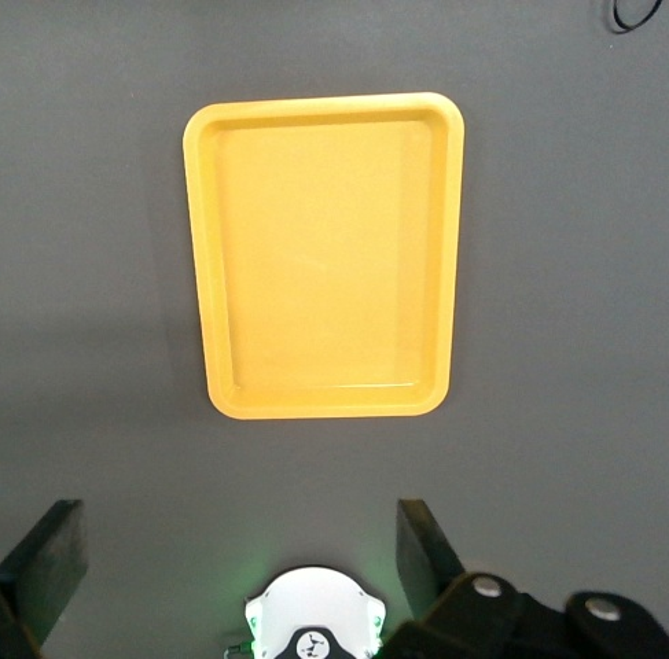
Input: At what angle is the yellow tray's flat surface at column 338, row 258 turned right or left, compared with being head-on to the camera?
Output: 4 deg right
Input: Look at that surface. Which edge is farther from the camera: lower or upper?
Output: the lower edge
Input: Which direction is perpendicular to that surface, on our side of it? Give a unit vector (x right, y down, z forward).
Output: x=0.07, y=0.34, z=-0.94
